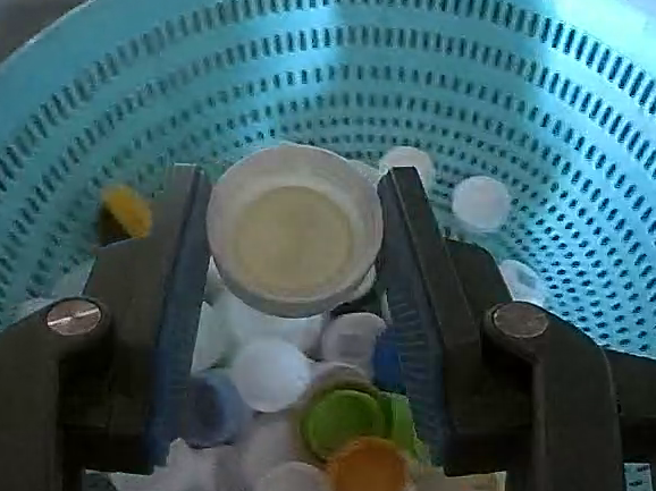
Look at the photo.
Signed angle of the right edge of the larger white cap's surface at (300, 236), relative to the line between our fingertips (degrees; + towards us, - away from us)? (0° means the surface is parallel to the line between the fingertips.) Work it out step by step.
Normal (right, down, forward): (0.10, -0.30, -0.95)
Line between the fingertips: (1.00, -0.01, 0.07)
Result: -2
